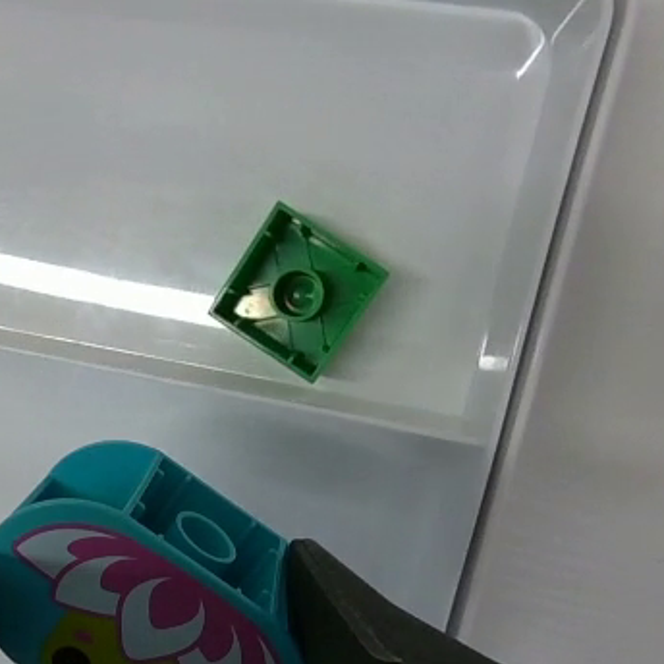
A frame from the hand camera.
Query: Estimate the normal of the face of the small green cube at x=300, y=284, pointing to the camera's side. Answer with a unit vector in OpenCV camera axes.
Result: [-0.05, 0.01, -1.00]
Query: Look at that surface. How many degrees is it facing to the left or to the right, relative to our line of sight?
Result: left by 5 degrees
